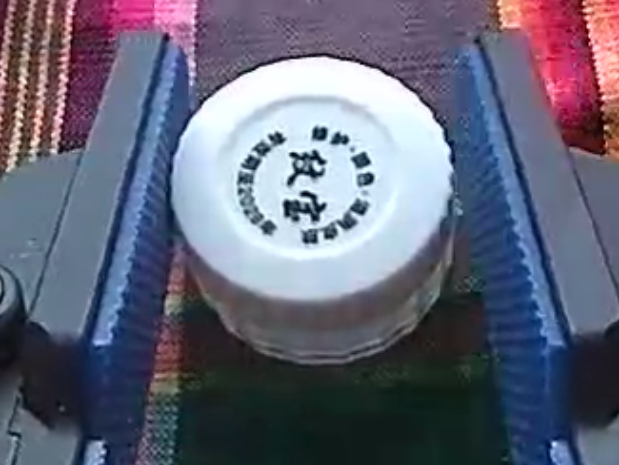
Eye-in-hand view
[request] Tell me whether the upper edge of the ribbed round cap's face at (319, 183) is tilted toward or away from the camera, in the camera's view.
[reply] away
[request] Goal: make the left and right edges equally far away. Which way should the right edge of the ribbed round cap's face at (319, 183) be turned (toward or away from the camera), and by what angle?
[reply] turn it 5 degrees away from the camera
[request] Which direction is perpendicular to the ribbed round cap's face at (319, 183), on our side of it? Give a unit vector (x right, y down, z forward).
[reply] [-0.10, -0.24, -0.97]
